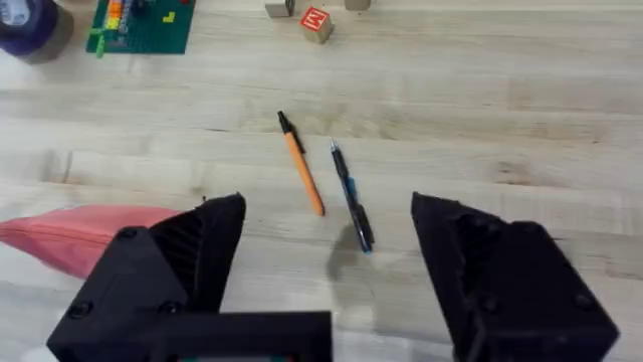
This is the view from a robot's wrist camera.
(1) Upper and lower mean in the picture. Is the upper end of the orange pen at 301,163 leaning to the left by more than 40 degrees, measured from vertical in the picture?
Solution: no
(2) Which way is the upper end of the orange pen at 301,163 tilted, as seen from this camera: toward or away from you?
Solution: away from me
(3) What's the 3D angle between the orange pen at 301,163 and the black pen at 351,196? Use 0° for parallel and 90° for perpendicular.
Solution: 3 degrees
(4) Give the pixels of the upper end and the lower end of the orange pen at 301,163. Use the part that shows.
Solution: 280,110 and 321,216
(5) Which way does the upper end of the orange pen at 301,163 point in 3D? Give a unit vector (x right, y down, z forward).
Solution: (-0.36, -0.90, 0.25)
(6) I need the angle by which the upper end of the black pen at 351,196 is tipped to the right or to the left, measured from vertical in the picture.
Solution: to the left by 20 degrees
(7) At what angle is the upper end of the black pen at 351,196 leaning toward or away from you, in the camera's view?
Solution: away from me by 13 degrees
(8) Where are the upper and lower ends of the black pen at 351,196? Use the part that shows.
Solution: 331,140 and 371,253
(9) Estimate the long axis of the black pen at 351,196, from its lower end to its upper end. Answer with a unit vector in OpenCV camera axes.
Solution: (-0.31, -0.91, 0.27)
